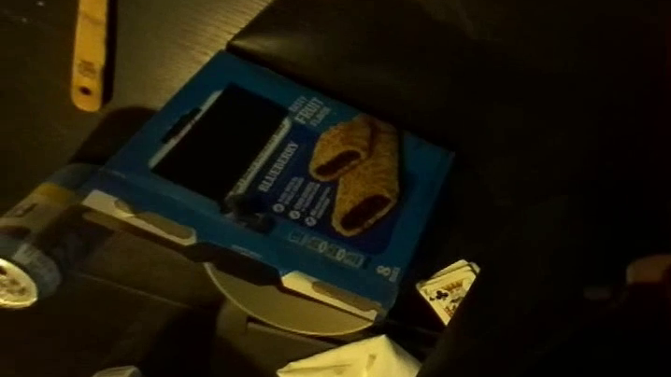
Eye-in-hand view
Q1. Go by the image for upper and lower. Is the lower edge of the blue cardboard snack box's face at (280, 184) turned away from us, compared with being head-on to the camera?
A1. no

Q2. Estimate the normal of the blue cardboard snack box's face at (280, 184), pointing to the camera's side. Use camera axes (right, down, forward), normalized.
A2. x=0.20, y=-0.58, z=-0.79

